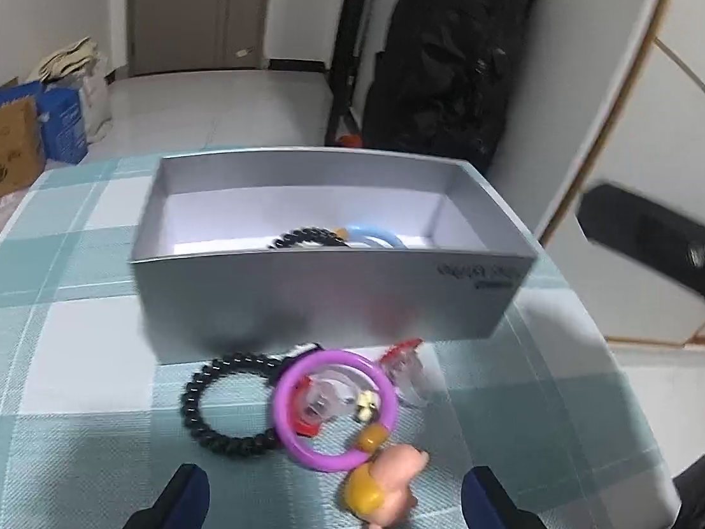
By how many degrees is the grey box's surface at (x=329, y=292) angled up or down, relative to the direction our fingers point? down by 41 degrees
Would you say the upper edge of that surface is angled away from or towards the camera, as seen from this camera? towards
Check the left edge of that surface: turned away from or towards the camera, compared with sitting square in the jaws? towards
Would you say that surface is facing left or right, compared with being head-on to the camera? right
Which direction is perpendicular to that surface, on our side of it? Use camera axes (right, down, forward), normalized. x=0.24, y=0.64, z=-0.73
